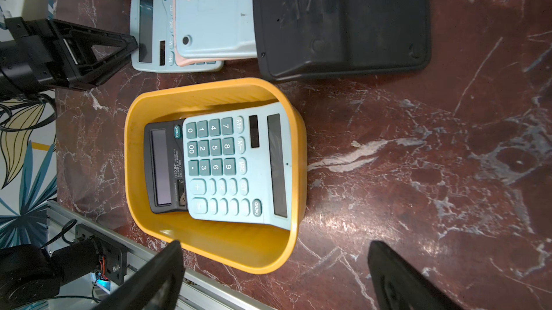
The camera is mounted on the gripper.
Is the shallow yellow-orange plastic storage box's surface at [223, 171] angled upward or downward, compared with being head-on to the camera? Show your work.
Normal (right, down, forward): [-0.35, 0.08, -0.93]
Result: Down
